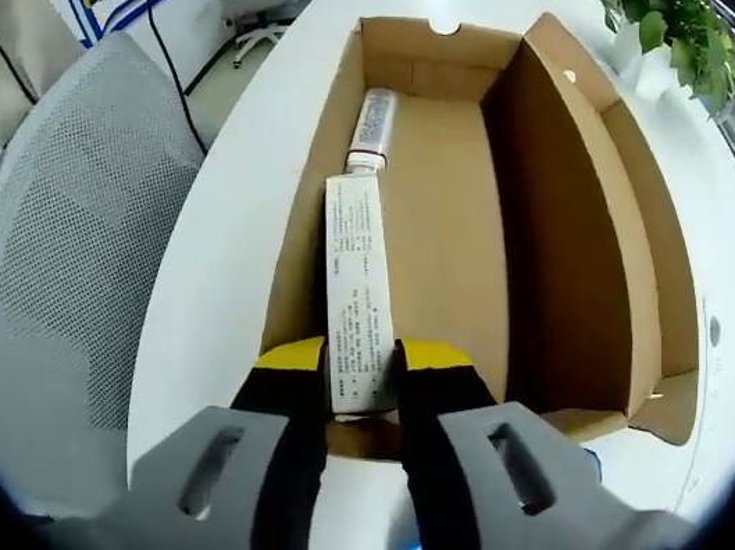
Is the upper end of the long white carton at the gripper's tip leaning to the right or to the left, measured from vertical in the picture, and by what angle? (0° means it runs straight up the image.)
To the left by 2 deg
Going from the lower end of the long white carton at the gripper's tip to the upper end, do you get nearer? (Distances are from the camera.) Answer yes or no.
No
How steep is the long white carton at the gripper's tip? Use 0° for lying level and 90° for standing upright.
0 deg
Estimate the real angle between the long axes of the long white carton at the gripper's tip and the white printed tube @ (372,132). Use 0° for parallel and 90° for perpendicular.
12 deg
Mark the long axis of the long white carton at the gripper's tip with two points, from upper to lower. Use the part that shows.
(354,175) and (361,412)
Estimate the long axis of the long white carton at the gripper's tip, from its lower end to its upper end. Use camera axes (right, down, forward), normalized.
(-0.04, -0.95, 0.31)
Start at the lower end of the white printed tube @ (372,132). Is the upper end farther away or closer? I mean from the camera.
Farther away
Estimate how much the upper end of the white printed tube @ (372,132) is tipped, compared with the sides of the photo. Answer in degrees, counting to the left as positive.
-13
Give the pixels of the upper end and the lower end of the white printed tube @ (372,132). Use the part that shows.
(382,88) and (362,176)
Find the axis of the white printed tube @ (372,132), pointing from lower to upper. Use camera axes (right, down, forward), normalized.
(0.17, -0.94, 0.30)
